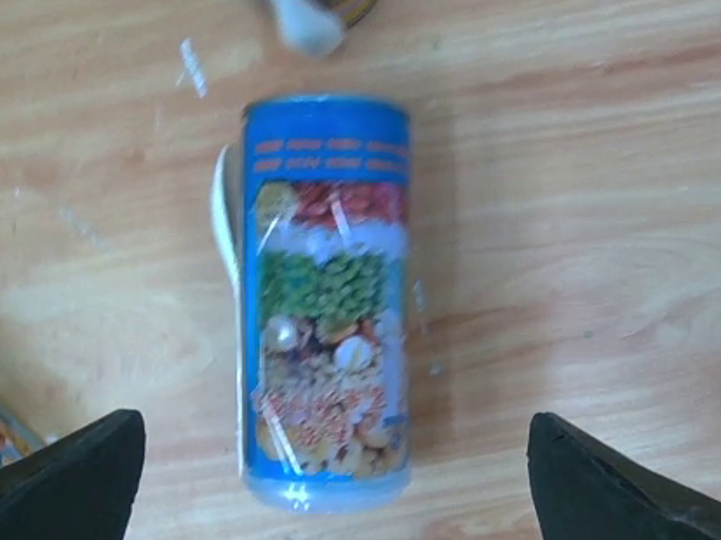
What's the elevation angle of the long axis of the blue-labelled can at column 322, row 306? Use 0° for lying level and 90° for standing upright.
1°
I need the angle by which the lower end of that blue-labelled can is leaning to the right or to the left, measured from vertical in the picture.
1° to the right
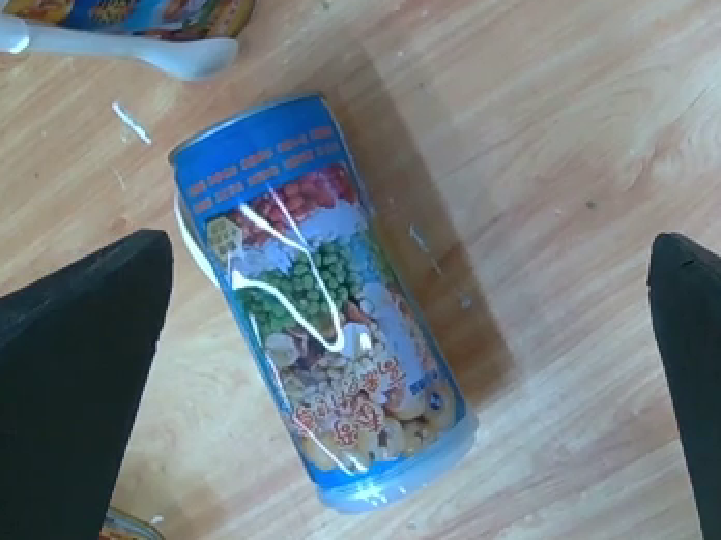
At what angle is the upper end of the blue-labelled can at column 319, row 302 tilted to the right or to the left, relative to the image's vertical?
26° to the left
